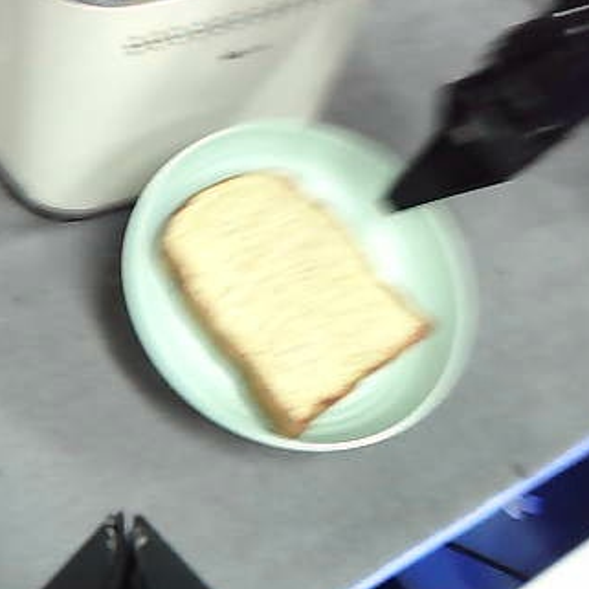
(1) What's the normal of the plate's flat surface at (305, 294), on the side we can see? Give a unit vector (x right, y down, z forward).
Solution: [0.28, -0.53, -0.80]
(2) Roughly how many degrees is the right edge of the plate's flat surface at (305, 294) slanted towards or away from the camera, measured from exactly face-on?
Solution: Away from the camera by 20°.
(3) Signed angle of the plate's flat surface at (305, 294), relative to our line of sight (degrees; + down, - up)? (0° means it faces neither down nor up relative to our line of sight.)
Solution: -34
